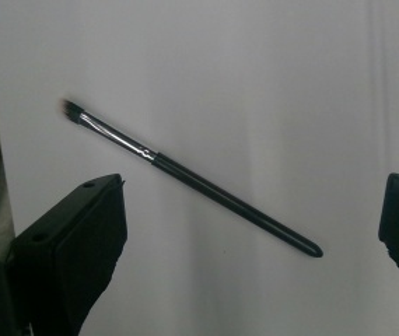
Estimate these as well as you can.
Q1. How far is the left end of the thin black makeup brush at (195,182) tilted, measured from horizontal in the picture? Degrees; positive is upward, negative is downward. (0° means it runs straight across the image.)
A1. 30

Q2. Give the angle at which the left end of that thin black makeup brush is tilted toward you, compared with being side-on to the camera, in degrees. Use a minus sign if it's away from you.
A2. 4

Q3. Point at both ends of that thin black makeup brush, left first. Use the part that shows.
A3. (61,105) and (322,254)

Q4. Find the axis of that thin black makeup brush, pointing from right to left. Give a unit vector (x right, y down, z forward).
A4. x=-0.86, y=-0.50, z=-0.04

